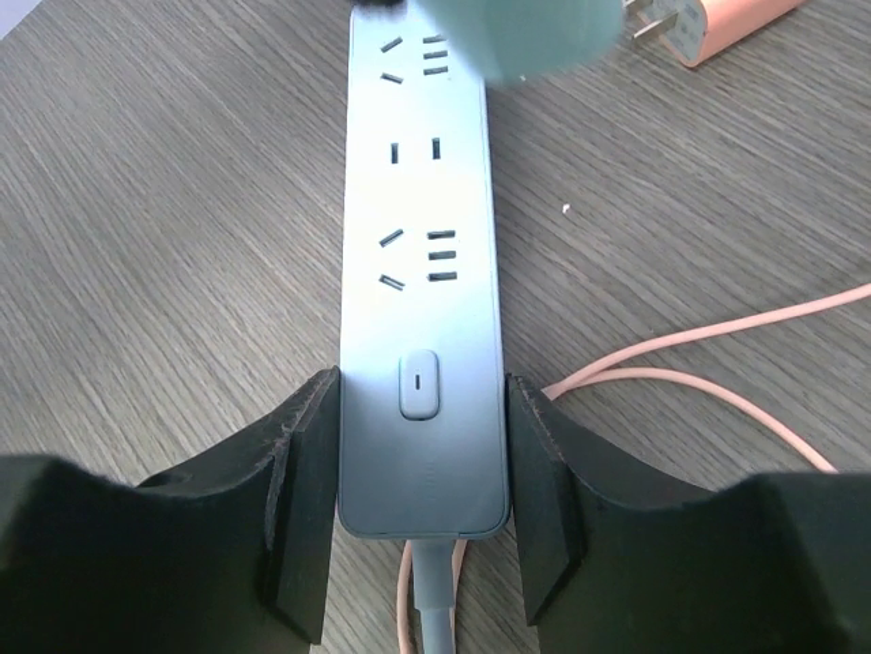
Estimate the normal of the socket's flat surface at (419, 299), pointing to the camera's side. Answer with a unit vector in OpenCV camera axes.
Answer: x=-0.14, y=-0.28, z=-0.95
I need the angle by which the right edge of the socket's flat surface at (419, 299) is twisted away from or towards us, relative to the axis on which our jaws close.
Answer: 8° towards us
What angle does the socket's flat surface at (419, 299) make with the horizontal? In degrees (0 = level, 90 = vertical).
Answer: 6°
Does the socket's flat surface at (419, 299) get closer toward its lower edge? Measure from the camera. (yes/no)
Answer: yes
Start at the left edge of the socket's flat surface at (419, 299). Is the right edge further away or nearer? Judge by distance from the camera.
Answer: nearer
